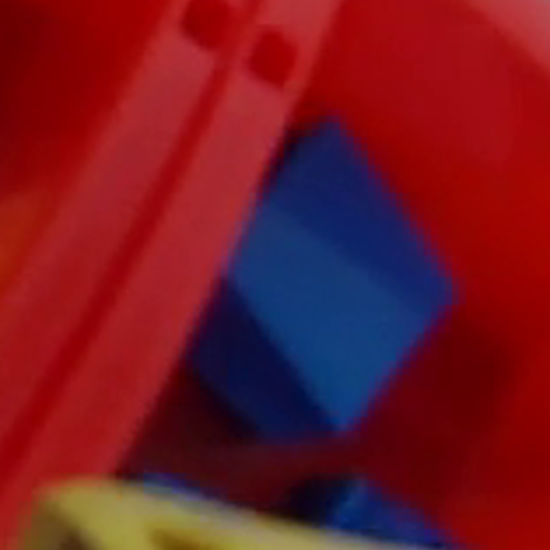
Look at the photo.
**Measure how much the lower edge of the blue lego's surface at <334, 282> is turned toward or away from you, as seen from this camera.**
Toward by 4°

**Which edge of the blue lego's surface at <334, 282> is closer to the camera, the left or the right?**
Left

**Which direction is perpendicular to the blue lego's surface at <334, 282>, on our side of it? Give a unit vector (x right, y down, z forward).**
(0.48, -0.07, -0.88)

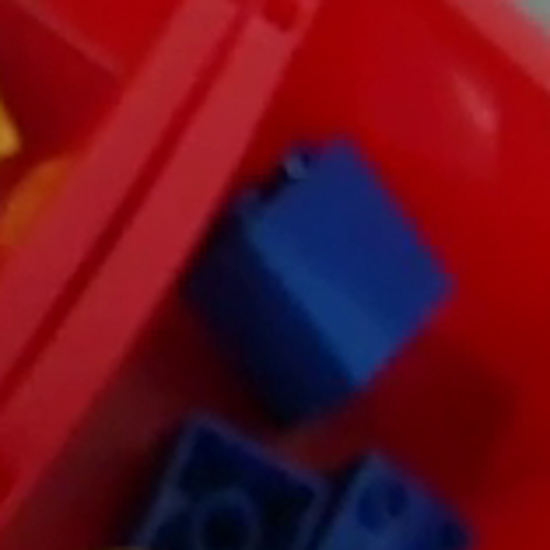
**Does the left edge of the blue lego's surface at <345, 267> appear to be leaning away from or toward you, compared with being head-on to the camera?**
Toward

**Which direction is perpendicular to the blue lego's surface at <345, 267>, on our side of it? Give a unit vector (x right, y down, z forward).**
(0.43, -0.28, -0.86)

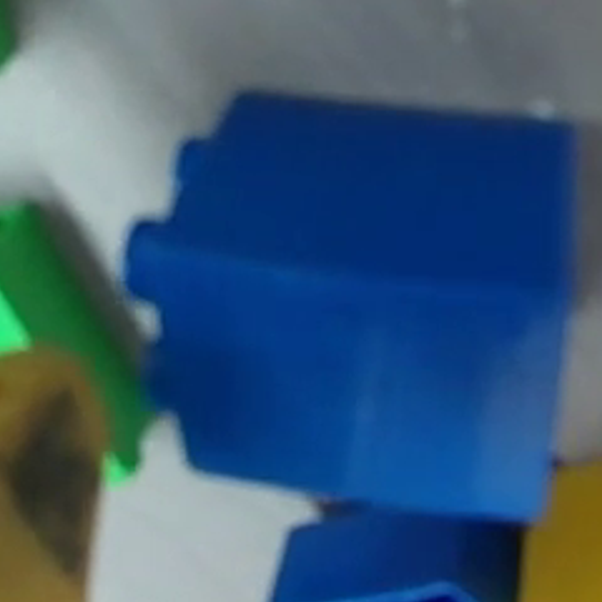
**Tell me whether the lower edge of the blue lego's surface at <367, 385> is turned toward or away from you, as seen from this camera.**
Away

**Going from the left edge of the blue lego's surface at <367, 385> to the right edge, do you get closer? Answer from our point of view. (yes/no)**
Yes

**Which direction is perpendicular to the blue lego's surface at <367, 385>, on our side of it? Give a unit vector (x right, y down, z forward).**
(-0.22, 0.60, -0.77)

